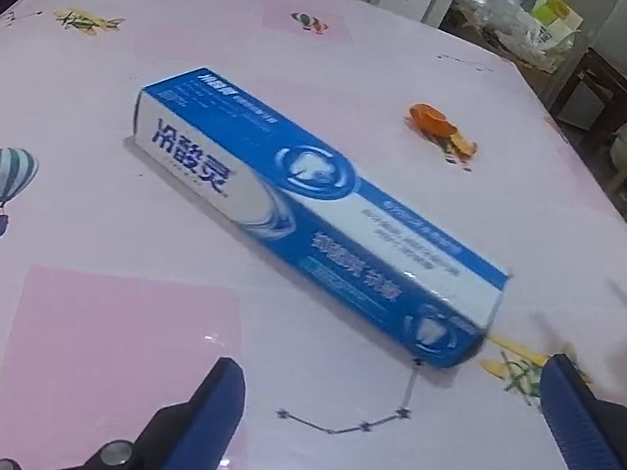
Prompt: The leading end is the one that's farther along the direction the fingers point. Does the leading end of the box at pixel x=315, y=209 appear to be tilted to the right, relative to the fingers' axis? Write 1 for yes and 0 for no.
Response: 0

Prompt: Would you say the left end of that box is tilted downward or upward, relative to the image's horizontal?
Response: Up

